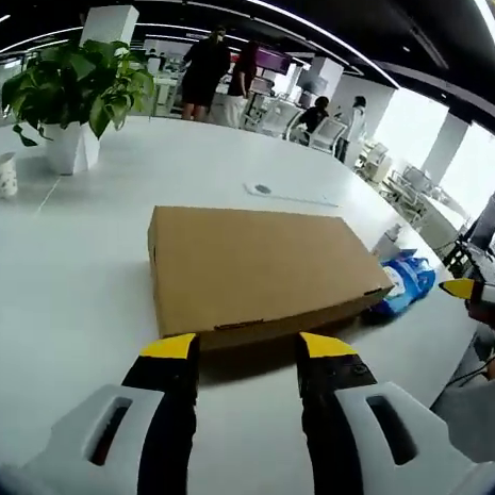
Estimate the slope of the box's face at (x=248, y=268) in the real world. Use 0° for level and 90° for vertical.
4°
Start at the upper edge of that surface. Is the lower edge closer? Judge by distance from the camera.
yes
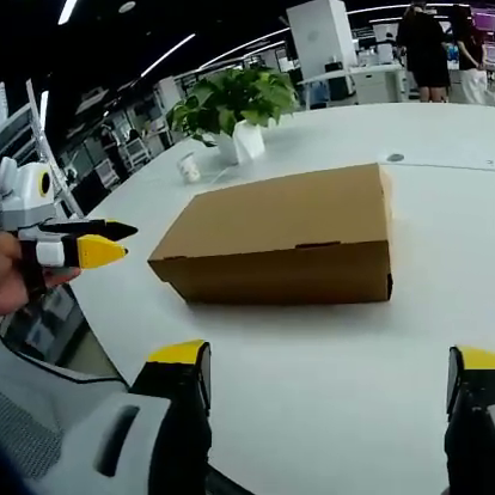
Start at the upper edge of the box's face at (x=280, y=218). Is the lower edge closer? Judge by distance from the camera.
yes
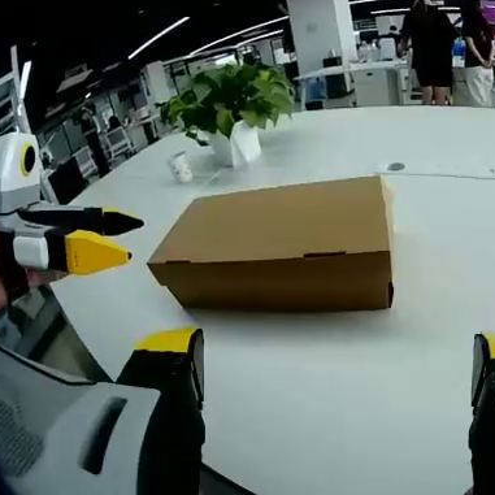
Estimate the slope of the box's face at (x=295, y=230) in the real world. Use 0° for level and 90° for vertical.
0°
